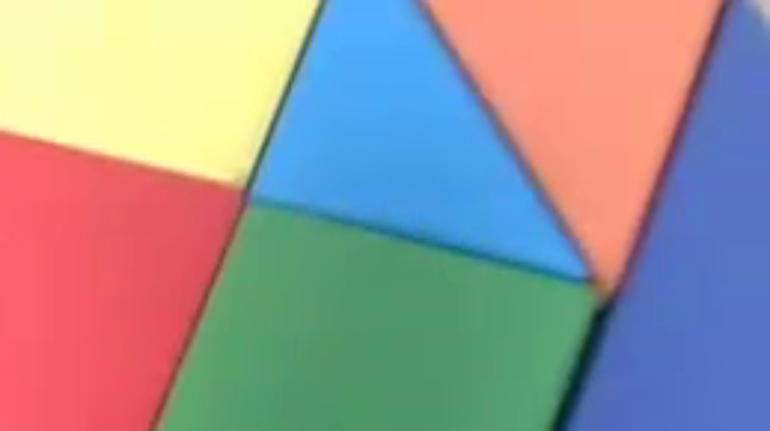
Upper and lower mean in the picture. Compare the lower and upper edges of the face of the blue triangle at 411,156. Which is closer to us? lower
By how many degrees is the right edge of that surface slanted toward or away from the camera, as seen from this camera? 8 degrees away
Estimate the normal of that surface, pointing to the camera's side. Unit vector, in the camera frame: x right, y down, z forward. [0.11, -0.50, -0.86]
